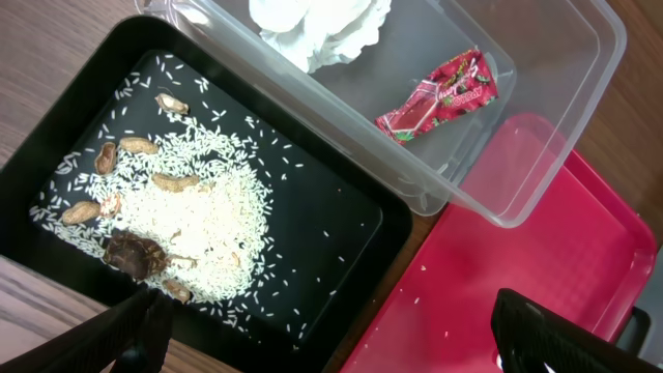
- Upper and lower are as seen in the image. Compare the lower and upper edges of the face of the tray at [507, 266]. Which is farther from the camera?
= The lower edge
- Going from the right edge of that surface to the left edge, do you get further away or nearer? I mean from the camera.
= Nearer
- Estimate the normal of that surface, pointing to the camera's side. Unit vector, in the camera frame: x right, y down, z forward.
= x=0.27, y=0.08, z=-0.96
